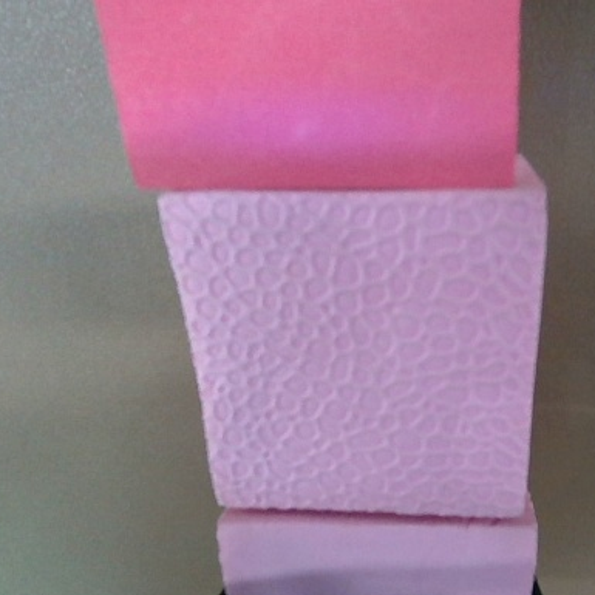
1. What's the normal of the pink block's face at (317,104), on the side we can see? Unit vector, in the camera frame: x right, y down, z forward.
x=-0.25, y=0.34, z=-0.91
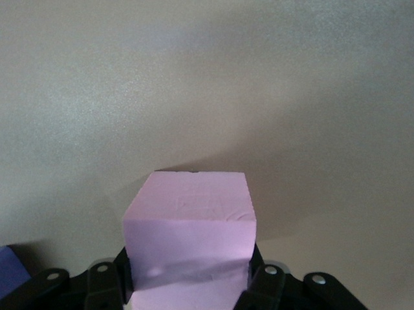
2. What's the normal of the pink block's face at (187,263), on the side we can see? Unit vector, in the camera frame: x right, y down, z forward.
x=-0.02, y=0.30, z=-0.95
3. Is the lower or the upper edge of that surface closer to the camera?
upper
